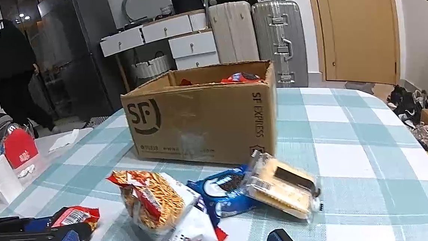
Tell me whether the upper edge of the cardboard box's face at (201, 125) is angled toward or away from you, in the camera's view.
toward me
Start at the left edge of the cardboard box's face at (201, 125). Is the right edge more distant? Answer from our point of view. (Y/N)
N
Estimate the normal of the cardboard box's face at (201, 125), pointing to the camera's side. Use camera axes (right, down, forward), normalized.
[-0.33, 0.39, -0.86]
